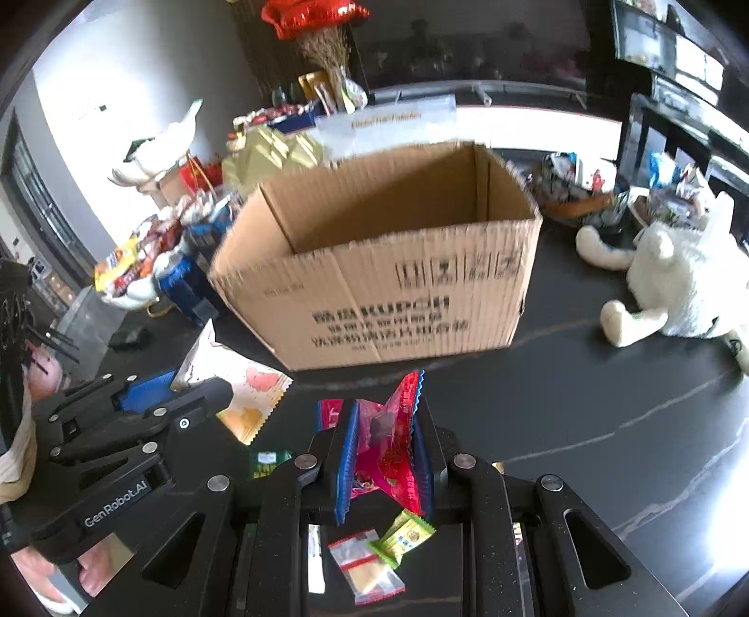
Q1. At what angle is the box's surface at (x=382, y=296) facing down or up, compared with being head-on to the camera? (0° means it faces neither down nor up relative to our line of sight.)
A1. Down by 51 degrees.

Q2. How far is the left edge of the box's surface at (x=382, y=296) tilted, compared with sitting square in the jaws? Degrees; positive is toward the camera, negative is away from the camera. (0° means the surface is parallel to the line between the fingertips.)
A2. 1

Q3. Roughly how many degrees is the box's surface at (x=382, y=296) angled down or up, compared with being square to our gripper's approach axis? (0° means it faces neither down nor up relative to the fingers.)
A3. Down by 42 degrees.

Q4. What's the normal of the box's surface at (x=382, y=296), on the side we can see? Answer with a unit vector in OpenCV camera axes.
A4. [-0.01, 0.80, -0.60]

